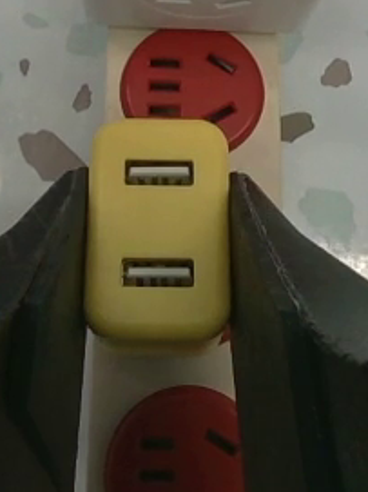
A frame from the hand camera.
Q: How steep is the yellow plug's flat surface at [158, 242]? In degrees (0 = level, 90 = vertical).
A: 4 degrees
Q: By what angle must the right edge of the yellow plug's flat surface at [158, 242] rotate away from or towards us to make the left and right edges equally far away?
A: turn it towards us by 1 degree
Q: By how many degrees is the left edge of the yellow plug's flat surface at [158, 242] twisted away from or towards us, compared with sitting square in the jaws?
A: towards by 2 degrees
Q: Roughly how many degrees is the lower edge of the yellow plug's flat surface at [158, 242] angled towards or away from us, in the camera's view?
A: towards by 7 degrees
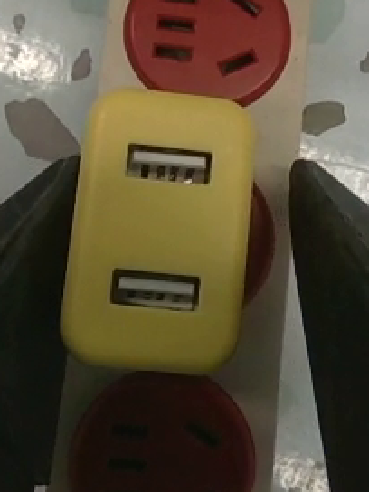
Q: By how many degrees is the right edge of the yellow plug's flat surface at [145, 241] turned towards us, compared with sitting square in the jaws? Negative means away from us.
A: 0
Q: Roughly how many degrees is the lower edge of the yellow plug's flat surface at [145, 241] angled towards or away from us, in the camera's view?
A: away by 5 degrees
